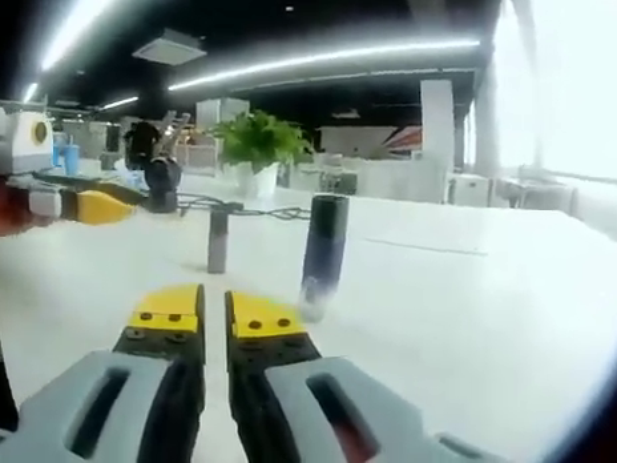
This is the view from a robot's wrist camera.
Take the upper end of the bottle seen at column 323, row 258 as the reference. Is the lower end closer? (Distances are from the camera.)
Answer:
No
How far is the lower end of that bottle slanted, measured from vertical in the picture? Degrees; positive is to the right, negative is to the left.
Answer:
-10
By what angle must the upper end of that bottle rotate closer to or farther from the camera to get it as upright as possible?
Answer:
Turn it 1° closer to the camera
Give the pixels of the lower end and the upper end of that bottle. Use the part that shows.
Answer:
column 309, row 321 and column 333, row 194
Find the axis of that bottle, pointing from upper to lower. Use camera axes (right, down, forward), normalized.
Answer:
x=-0.12, y=0.96, z=0.25
